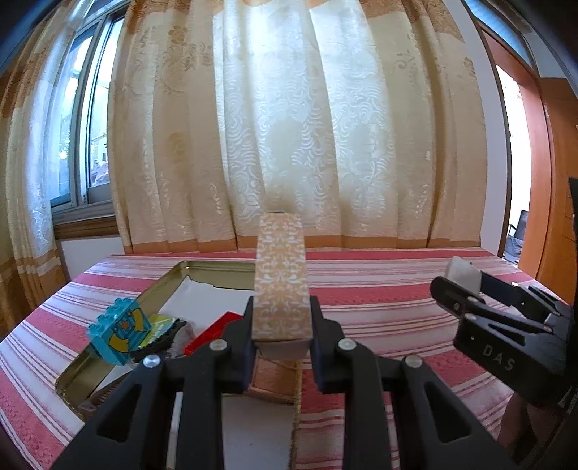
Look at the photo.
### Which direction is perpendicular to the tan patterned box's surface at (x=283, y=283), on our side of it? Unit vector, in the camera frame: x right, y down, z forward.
x=0.05, y=-0.67, z=-0.74

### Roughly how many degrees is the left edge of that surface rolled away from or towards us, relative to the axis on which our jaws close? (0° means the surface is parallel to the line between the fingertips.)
1 degree towards us

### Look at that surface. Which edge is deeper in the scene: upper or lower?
the upper edge

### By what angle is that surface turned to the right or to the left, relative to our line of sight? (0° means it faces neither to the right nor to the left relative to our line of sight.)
2 degrees to the right

